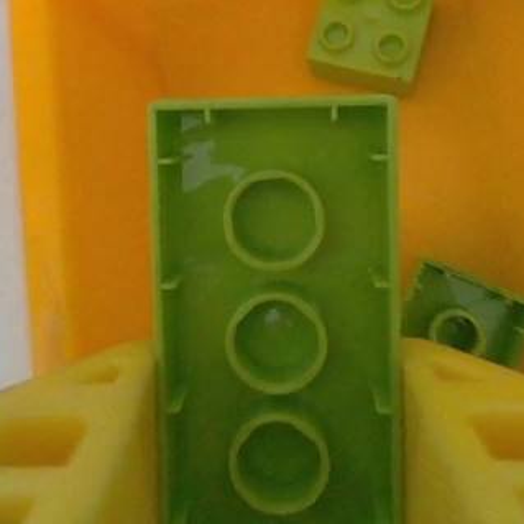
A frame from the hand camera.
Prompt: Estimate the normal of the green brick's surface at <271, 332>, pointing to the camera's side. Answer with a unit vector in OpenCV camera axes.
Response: x=-0.11, y=0.16, z=-0.98

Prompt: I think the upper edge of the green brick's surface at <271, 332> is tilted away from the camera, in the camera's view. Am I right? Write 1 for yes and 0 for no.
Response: 0

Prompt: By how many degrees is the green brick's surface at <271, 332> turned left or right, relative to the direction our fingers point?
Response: 6 degrees left

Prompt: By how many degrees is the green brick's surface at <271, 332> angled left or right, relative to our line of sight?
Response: 6 degrees left

